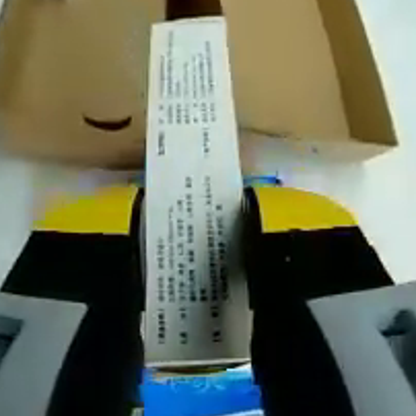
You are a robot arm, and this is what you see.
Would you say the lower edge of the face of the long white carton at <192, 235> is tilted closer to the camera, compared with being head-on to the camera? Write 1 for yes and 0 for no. 1
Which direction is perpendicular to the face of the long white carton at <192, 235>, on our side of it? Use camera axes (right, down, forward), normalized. [0.01, -0.35, -0.93]
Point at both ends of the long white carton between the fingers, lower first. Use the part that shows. <204, 365> and <183, 21>
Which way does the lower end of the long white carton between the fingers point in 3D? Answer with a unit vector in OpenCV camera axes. [0.07, 0.93, -0.35]
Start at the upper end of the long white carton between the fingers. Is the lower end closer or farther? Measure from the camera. Closer
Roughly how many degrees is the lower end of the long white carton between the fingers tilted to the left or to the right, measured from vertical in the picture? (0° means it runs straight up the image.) 3° to the right
